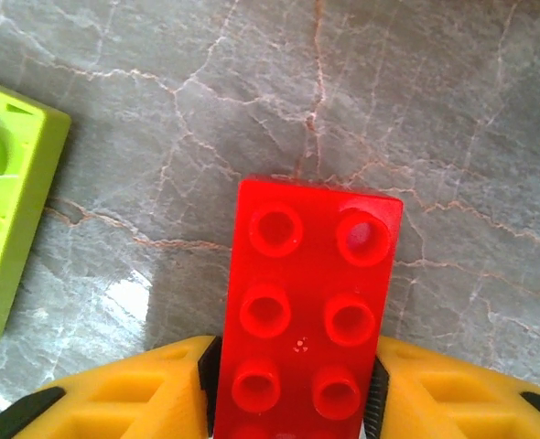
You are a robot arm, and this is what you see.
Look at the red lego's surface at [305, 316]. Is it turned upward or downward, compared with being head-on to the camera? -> down
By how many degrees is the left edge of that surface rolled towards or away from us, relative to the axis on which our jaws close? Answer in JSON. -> {"direction": "towards", "degrees": 1}
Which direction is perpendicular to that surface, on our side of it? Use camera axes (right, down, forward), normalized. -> (-0.05, 0.16, -0.99)
